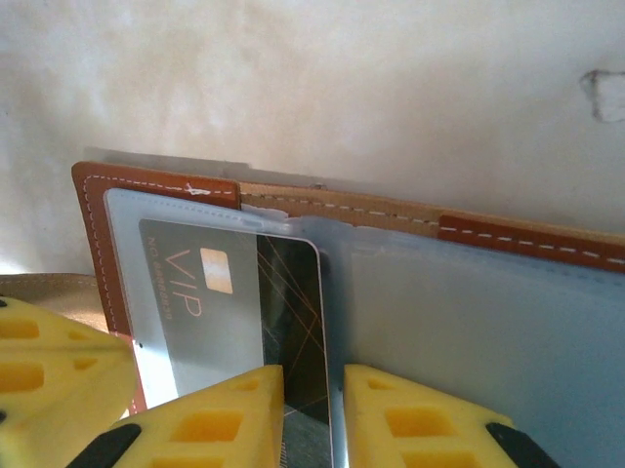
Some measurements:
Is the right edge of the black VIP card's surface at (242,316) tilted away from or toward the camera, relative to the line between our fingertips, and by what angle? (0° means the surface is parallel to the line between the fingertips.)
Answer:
toward the camera by 28 degrees
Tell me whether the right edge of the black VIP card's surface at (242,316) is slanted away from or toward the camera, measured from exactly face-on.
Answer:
toward the camera
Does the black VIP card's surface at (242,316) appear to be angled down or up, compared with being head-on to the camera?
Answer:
down
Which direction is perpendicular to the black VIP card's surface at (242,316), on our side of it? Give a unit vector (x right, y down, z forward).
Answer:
[-0.46, 0.30, -0.83]
